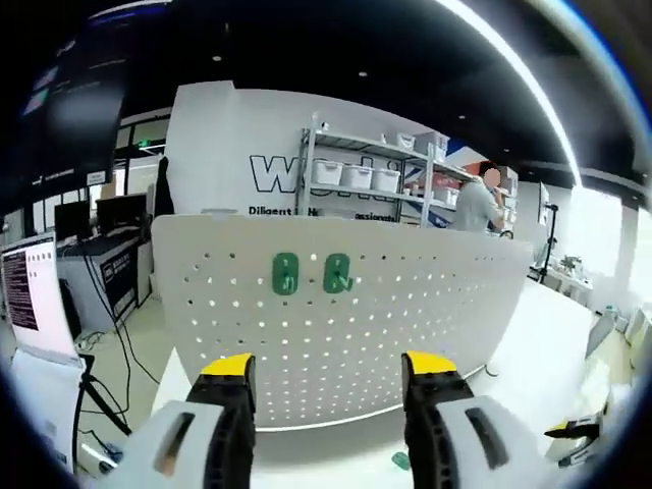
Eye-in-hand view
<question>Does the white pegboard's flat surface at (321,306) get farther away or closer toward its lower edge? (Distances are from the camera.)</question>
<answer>Farther away.</answer>
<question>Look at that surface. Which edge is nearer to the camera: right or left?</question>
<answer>Left.</answer>
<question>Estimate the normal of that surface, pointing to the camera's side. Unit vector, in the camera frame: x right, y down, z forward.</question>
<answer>[0.25, 0.25, -0.94]</answer>
